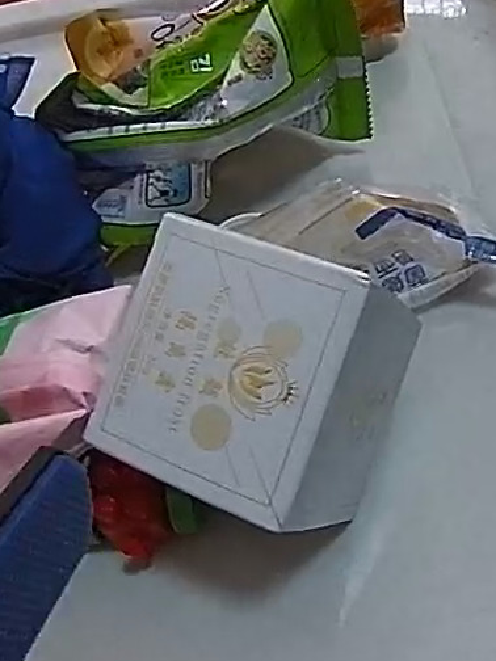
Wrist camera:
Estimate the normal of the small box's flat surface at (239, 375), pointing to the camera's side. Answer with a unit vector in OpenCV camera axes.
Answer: [-0.38, -0.17, -0.91]
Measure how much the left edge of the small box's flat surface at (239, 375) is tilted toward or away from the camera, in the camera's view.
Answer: 23 deg away
